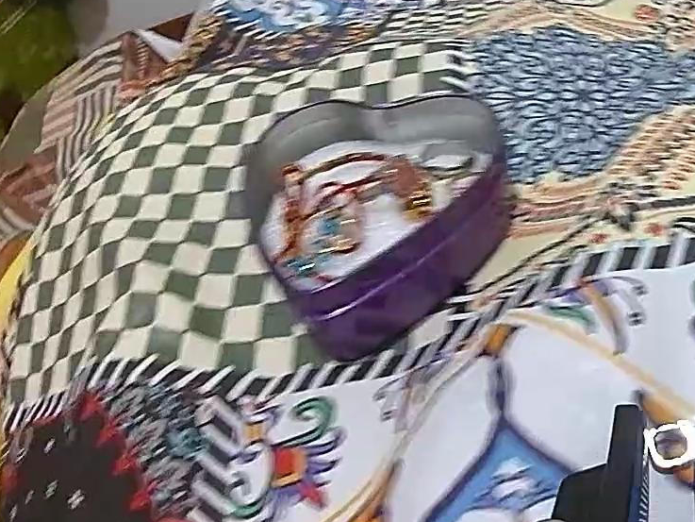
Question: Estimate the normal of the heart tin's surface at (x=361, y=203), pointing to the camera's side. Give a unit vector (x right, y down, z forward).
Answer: x=-0.28, y=-0.62, z=-0.73

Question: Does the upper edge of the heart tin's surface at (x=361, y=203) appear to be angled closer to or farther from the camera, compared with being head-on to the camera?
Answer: Farther.

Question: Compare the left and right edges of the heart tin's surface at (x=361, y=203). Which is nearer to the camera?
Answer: Right.

